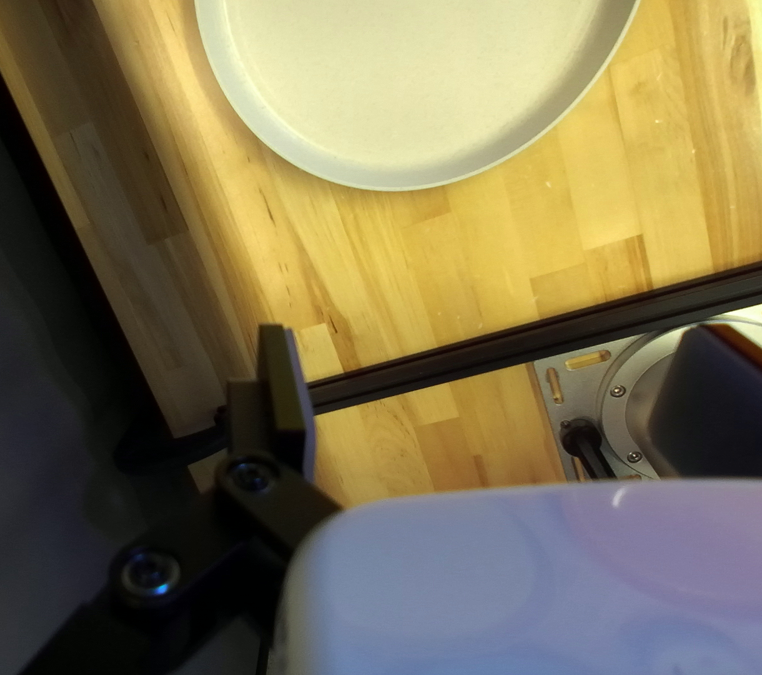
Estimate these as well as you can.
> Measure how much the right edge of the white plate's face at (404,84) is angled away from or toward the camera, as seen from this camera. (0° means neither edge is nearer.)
4° away.
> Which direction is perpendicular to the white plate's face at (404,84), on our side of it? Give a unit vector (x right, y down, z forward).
[0.04, 0.39, -0.92]
